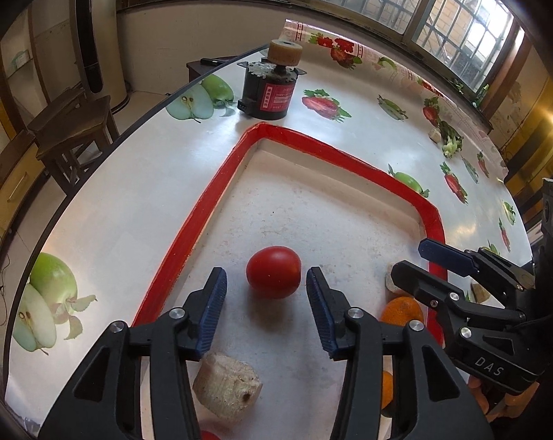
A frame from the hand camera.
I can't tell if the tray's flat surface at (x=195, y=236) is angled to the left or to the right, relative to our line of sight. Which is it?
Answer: right
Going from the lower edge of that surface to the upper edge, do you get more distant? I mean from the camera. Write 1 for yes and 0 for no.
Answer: 0
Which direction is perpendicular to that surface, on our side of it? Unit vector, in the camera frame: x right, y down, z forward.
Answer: [0.95, 0.25, -0.20]
